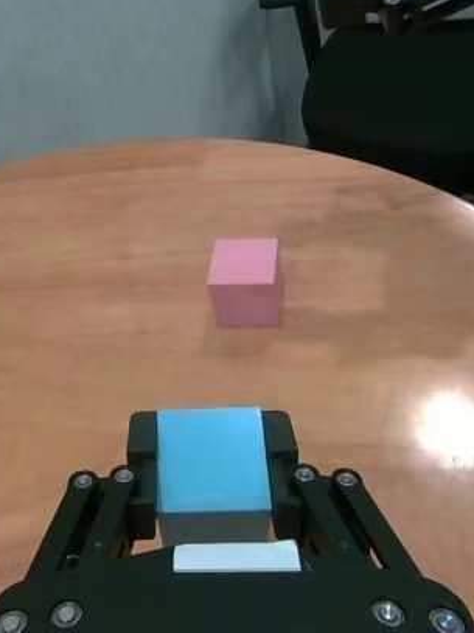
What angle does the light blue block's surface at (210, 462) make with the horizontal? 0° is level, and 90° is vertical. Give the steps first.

Normal (right, down, forward): x=-0.02, y=-0.71, z=-0.70
Up: x=-0.14, y=-0.65, z=-0.74
Result: 8°

